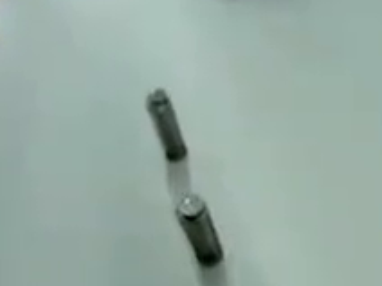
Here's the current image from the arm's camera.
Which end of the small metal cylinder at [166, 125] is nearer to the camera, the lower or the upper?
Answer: upper
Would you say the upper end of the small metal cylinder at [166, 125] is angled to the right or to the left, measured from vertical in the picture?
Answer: left
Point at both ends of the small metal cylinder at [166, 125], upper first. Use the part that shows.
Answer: [154, 91] and [179, 160]
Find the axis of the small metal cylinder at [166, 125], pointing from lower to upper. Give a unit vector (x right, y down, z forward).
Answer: [-0.20, -0.65, -0.73]
